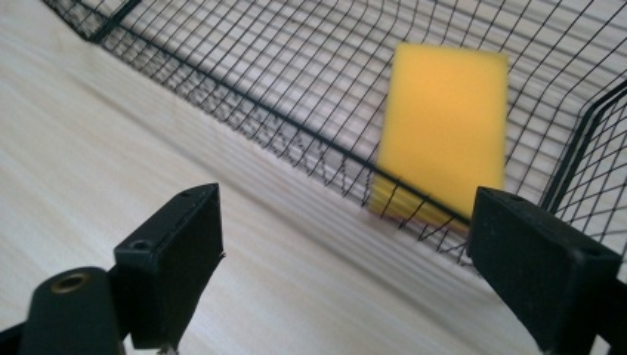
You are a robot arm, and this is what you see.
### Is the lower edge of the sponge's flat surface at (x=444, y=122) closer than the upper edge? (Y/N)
Y

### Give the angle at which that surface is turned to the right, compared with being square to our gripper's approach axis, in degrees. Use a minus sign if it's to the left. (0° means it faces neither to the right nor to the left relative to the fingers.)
-7

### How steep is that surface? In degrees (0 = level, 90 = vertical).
0°

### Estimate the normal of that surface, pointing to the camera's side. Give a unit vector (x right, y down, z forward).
[-0.08, -0.33, -0.94]

